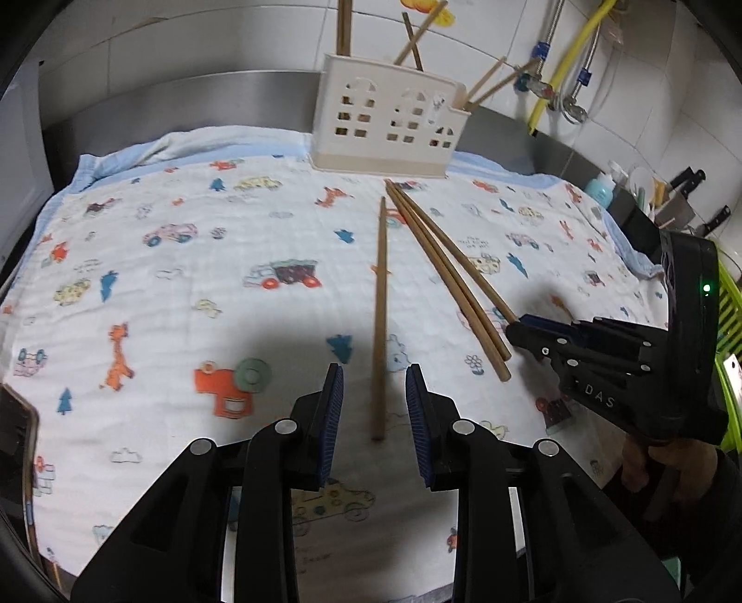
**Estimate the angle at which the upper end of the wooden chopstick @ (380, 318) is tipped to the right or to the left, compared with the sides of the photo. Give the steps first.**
Ends: upper (383, 196); lower (376, 440)
Result: right by 1°

